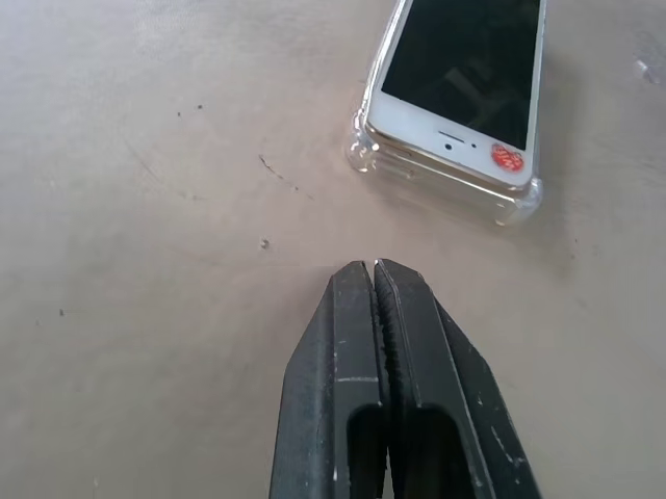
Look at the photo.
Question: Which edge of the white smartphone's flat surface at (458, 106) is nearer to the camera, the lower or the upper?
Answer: Lower.

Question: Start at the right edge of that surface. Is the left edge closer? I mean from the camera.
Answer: Yes.

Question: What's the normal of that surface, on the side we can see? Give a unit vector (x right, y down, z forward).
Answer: x=0.19, y=-0.37, z=-0.91

